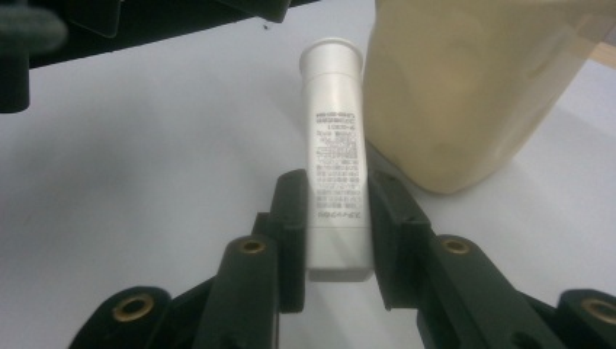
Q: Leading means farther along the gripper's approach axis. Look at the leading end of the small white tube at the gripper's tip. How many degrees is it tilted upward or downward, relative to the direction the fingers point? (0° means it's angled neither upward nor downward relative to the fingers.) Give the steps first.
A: Ends: upper x=329, y=38; lower x=339, y=281
Axis, lower to upper (right, down, forward): (0.00, -0.91, 0.41)
Fingers: (-0.01, -0.31, 0.95)
Result: 48 degrees upward.
